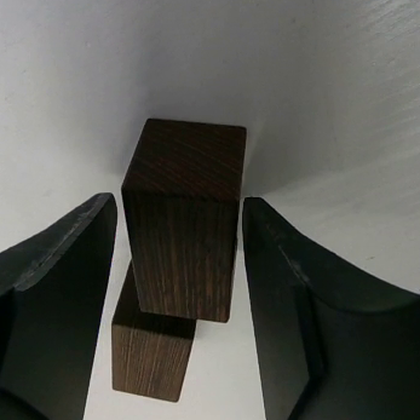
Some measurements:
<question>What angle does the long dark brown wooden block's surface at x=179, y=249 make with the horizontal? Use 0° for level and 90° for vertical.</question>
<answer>3 deg.</answer>
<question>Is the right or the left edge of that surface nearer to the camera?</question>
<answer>Right.</answer>
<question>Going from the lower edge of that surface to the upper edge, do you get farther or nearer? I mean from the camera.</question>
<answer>Nearer.</answer>
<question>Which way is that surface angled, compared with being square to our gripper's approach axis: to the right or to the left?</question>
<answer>Left.</answer>
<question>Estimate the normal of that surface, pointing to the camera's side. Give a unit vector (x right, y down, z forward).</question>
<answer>x=-0.18, y=0.74, z=-0.65</answer>
